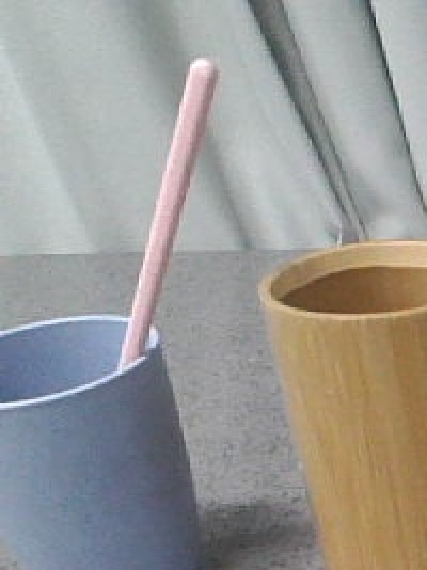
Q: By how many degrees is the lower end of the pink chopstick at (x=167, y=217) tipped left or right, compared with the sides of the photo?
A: 14° left
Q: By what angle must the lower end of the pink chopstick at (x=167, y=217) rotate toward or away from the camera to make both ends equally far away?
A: turn it 30° toward the camera
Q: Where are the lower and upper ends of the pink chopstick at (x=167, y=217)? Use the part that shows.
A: (x=127, y=370) and (x=207, y=60)
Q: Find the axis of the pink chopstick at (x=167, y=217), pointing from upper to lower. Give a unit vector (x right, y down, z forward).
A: (-0.25, 0.81, 0.53)
